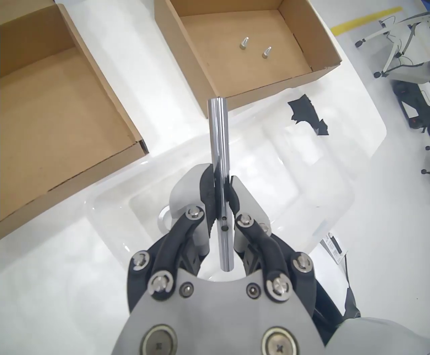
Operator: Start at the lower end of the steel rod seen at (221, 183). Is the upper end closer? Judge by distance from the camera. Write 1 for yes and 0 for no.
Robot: 1
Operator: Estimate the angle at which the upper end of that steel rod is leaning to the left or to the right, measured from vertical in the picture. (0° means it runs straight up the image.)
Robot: to the left by 3°
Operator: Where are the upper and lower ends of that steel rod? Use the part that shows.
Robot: (217, 97) and (226, 271)
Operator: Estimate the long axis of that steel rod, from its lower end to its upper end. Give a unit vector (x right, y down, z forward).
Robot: [-0.06, -0.98, -0.20]
